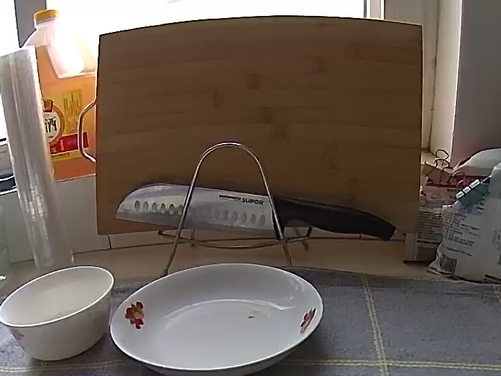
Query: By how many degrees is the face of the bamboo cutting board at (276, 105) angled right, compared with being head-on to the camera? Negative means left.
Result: -3
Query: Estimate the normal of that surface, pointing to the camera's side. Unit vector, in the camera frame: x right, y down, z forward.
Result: (-0.10, -0.06, -0.99)
